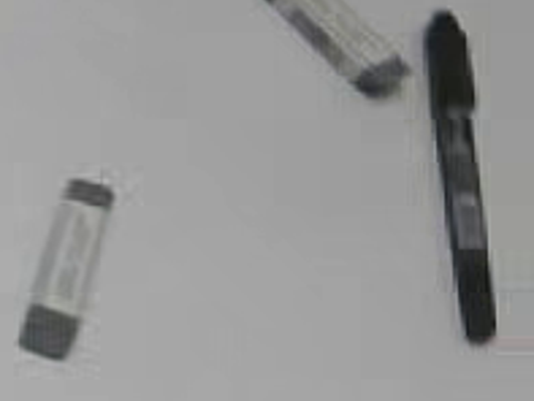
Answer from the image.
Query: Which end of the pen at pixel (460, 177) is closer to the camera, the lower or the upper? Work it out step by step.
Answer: Ends: lower (479, 343); upper (442, 11)
Axis, upper to lower (right, down, forward): (0.02, 0.79, -0.61)
Result: The lower end.
